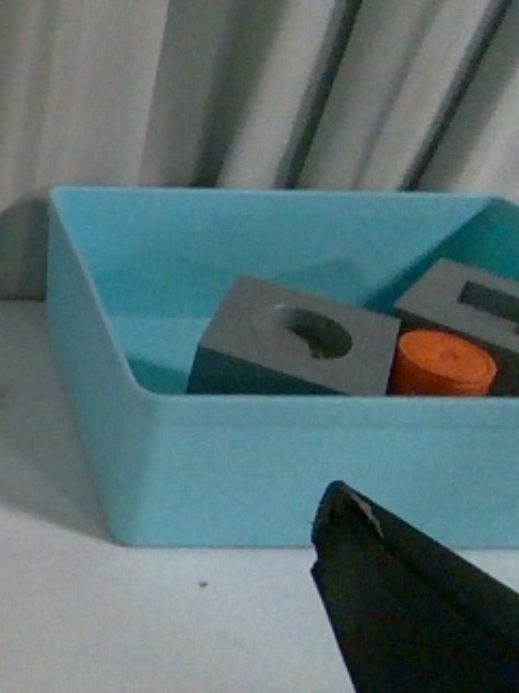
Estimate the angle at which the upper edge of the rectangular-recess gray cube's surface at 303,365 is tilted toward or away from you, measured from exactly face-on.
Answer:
away from me by 56 degrees
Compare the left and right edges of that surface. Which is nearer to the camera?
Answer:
the left edge
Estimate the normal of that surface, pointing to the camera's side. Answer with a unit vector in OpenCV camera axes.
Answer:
[0.26, -0.81, -0.53]
